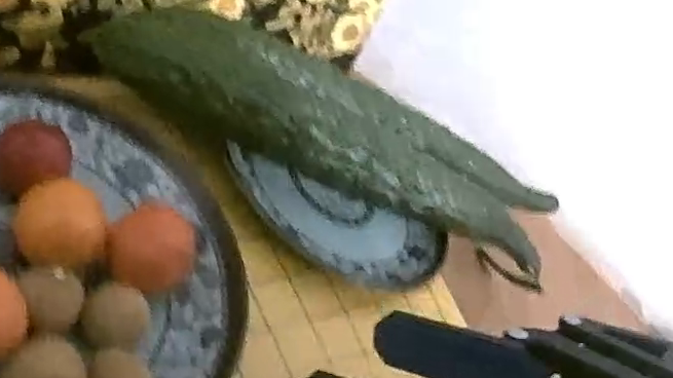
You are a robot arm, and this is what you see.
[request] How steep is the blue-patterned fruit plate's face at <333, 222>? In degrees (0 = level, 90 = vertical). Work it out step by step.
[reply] Normal (right, down, forward): [0.54, -0.63, -0.56]
Up: [0.55, -0.62, -0.57]
Result: 1°
